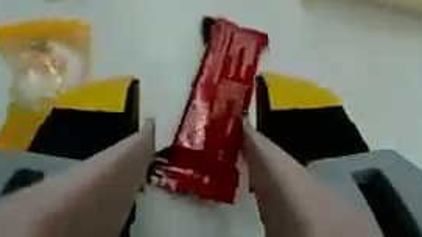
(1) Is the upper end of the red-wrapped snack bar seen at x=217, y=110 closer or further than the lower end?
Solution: Further
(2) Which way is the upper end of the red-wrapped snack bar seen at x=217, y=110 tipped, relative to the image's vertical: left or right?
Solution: Right
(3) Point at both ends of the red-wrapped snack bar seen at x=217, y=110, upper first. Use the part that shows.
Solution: x=237, y=21 and x=194, y=196
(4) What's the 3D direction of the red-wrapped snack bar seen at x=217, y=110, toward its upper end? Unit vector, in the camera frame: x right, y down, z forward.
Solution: [0.22, -0.93, 0.29]
